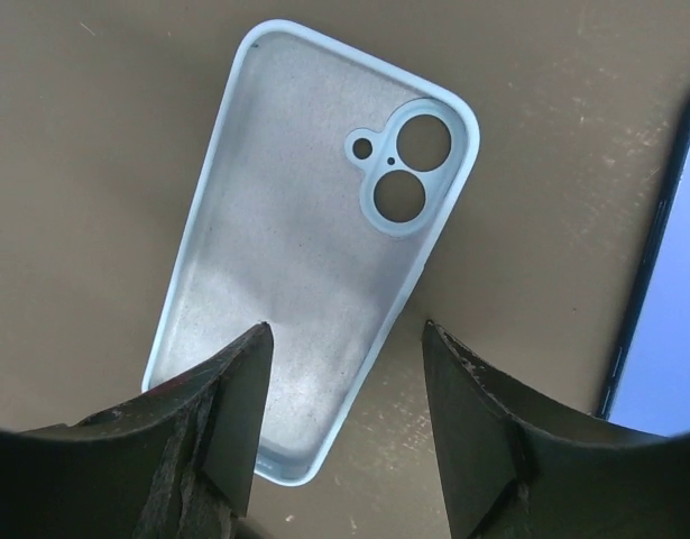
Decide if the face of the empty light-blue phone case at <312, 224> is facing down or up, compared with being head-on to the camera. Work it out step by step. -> Normal (right, down, forward): x=-0.20, y=0.29, z=-0.94
Result: down
